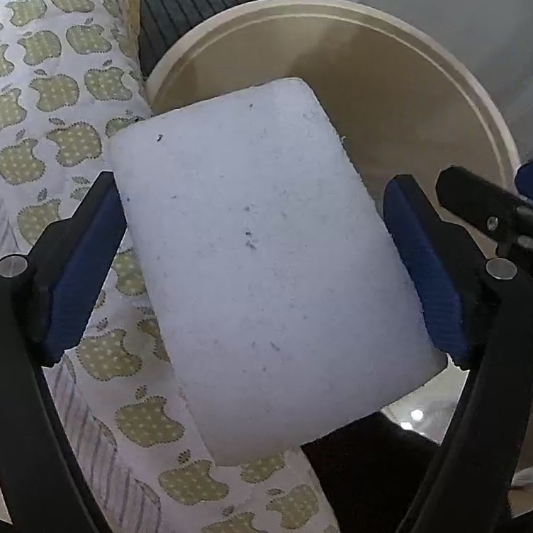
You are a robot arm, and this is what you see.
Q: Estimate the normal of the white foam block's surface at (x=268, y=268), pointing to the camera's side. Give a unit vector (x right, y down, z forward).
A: x=0.01, y=-0.18, z=-0.98
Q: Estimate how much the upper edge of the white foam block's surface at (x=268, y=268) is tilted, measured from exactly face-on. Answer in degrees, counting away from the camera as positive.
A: 10
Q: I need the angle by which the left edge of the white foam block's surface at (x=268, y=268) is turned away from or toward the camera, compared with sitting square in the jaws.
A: 1 degree away from the camera
